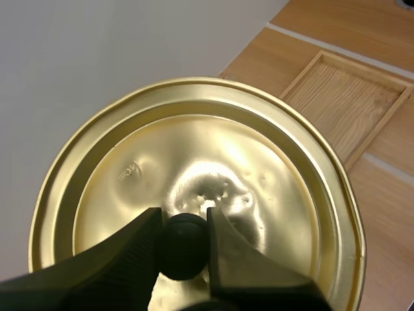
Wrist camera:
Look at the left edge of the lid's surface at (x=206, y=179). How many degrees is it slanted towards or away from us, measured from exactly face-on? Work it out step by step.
Normal (right, down, forward): x=-0.11, y=-0.10, z=-0.99
Result: Away by 6°.
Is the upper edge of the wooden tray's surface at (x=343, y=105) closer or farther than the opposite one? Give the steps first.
Normal (right, down, forward): x=-0.30, y=-0.40, z=-0.87
Result: Farther.
